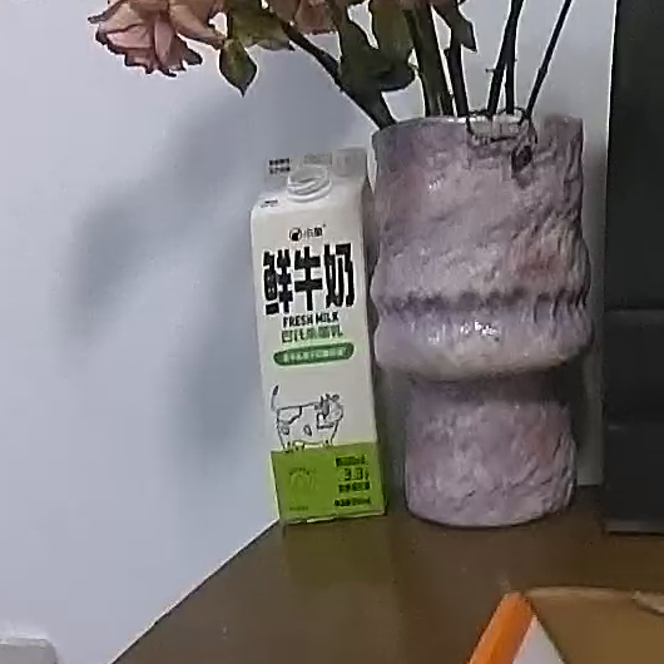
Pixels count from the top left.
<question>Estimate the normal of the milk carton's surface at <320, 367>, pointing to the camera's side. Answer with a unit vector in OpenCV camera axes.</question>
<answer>(-0.18, 0.10, -0.98)</answer>
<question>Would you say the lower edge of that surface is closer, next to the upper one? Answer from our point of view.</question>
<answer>No</answer>
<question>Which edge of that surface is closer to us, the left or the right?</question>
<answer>The right edge</answer>
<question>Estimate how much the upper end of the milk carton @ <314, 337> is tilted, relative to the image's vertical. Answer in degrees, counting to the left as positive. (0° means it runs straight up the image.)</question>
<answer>5</answer>
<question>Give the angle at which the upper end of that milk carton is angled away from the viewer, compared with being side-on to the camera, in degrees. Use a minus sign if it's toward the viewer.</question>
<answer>-5</answer>
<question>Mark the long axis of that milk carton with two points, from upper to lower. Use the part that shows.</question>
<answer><303, 154> and <337, 519></answer>
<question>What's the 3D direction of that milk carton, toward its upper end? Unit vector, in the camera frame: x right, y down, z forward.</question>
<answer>(-0.12, -0.99, -0.08)</answer>
